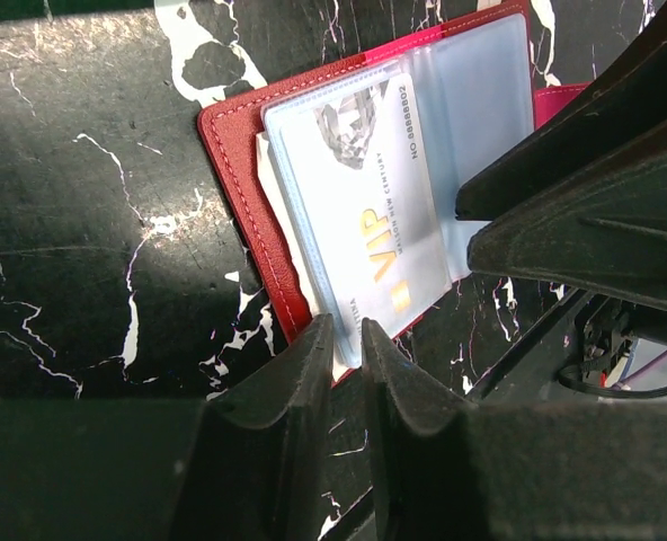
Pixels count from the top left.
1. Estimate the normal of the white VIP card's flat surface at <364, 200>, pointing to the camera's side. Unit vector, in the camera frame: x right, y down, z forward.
[0.61, 0.20, -0.76]
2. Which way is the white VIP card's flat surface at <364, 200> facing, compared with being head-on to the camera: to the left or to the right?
to the right
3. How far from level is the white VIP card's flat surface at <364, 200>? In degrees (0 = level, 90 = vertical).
1 degree
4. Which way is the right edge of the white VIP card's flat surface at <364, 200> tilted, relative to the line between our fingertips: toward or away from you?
away from me
